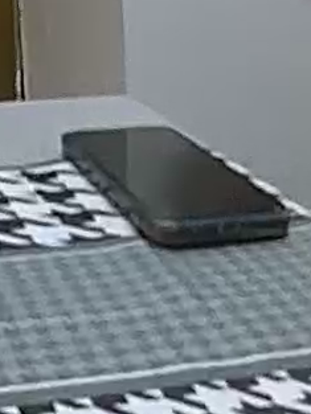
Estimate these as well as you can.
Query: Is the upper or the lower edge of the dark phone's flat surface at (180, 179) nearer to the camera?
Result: the lower edge
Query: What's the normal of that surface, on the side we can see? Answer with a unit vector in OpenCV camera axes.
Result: [0.04, -0.94, -0.35]
